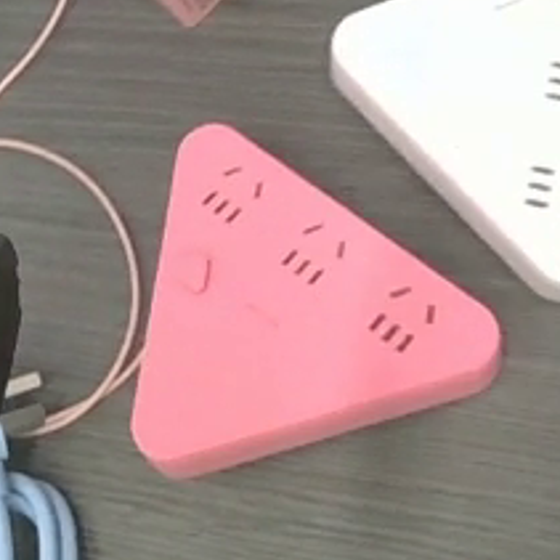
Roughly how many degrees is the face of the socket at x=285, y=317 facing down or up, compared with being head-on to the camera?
up by 19 deg
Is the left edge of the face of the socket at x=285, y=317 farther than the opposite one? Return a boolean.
true
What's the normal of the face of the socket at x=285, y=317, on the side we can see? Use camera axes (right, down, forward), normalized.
(-0.15, -0.36, -0.92)
